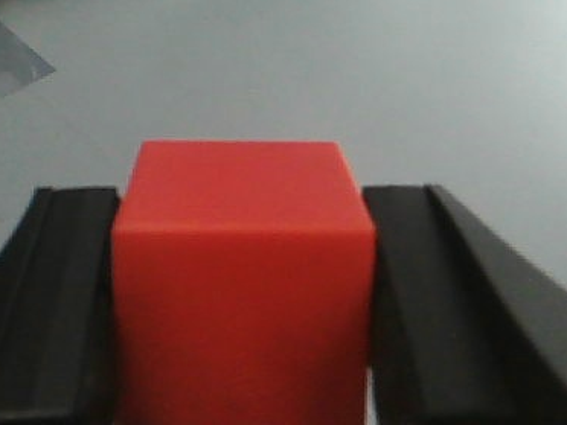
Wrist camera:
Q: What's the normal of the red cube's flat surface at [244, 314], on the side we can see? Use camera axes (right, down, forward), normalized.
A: x=0.14, y=0.47, z=-0.87
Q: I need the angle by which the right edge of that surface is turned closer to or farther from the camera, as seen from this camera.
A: farther by 6°
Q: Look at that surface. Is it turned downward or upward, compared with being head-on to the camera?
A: down
